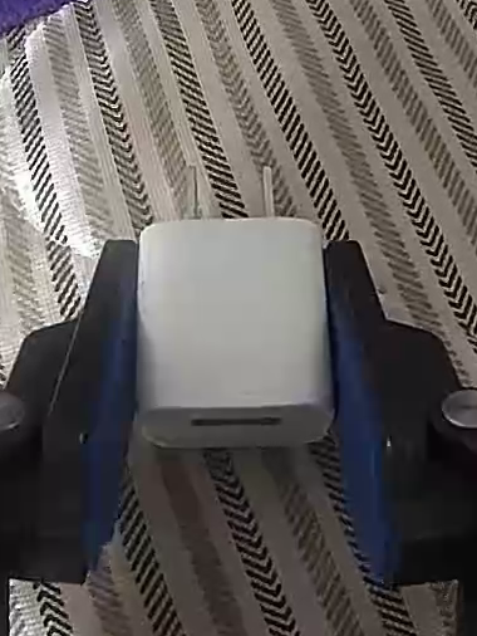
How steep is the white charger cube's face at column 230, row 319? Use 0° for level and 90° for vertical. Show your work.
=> Normal (right, down, forward): [-0.03, -0.24, -0.97]
Up: [0.01, -0.28, -0.96]
Result: 3 deg
